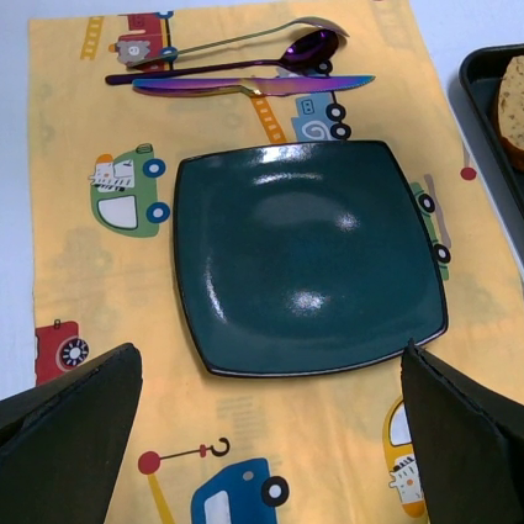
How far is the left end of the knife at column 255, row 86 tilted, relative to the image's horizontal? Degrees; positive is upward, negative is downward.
-1

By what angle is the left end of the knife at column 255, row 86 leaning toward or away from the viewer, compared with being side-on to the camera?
Toward by 3 degrees

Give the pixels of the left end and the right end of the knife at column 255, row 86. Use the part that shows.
column 133, row 88 and column 373, row 84

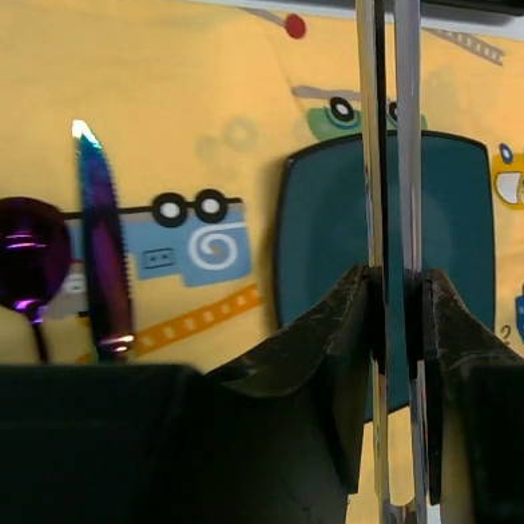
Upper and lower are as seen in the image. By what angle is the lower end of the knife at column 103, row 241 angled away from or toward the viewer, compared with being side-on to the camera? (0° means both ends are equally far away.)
Away by 7 degrees

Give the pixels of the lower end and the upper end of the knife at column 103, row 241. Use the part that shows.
column 117, row 361 and column 89, row 120

